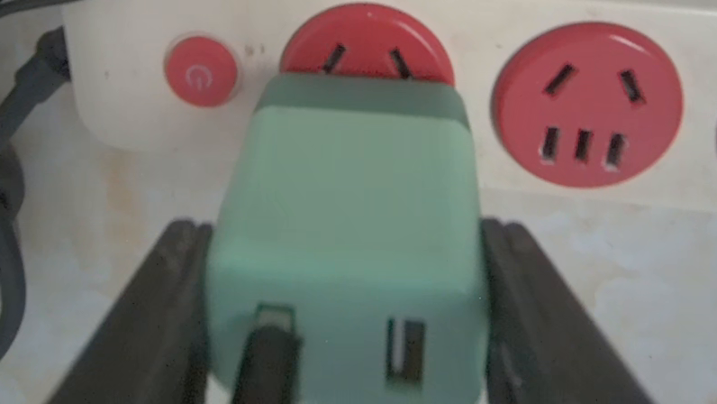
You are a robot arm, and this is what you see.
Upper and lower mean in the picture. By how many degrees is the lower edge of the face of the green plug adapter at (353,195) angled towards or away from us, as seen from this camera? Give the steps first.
Normal (right, down, forward): x=0.02, y=-0.61, z=-0.79
Result: towards by 38 deg

